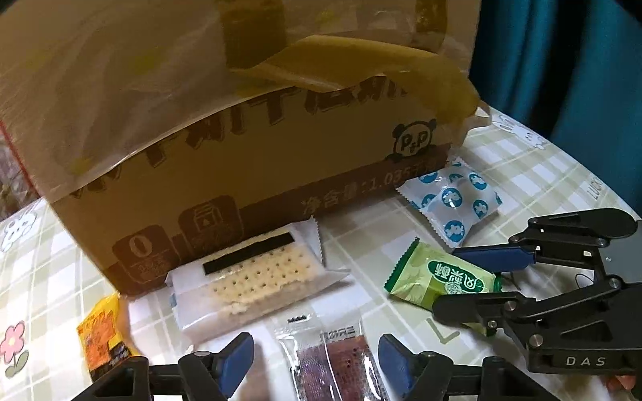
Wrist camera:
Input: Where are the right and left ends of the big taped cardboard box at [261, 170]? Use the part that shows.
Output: [463, 119] and [72, 257]
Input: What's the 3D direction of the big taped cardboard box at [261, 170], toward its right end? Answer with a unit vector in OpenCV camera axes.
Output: (0.87, -0.33, 0.36)
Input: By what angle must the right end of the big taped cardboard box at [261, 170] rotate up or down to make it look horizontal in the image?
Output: turn it down by 19 degrees
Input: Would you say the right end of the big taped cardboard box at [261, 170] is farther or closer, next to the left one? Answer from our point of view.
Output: farther
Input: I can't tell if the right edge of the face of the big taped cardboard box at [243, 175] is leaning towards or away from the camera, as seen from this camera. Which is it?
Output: away from the camera
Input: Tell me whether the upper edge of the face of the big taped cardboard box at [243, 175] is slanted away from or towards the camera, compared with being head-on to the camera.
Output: towards the camera
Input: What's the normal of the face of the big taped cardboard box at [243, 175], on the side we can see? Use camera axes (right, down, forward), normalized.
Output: (0.48, 0.56, -0.67)
